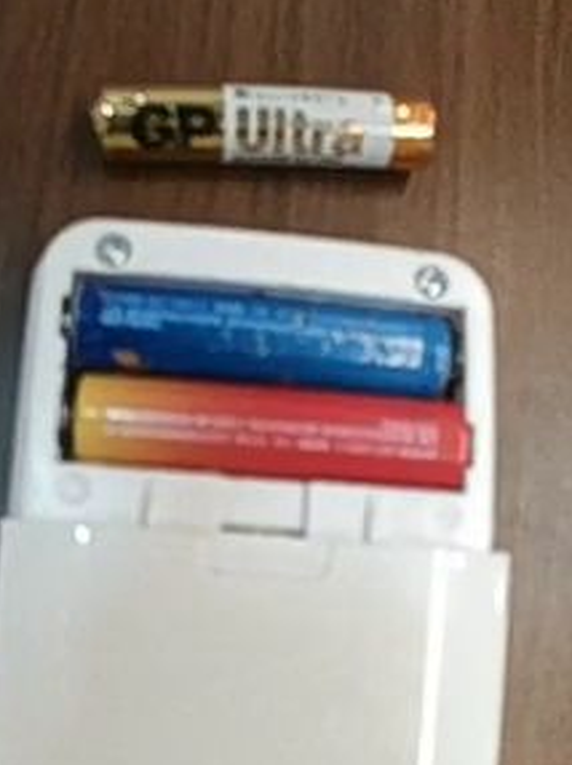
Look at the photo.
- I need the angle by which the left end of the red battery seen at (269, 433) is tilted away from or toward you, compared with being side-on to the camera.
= 7° toward me
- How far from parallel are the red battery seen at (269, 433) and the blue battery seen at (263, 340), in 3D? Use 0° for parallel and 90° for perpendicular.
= 2°
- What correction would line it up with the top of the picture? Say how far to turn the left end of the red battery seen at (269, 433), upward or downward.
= turn it 5° downward
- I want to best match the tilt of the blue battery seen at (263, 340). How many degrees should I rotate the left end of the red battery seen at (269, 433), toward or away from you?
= turn it 2° toward me
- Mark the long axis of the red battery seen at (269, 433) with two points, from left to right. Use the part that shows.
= (69, 417) and (469, 452)
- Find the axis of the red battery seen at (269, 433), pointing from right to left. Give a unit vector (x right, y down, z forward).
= (-0.99, -0.09, -0.13)
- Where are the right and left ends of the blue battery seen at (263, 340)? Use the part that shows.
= (458, 361) and (68, 325)
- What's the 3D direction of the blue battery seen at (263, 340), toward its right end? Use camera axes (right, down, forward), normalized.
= (0.98, 0.09, 0.16)
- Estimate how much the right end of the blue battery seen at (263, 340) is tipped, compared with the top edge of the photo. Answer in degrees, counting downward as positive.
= 5
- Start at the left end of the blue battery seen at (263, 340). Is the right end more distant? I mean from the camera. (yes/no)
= yes
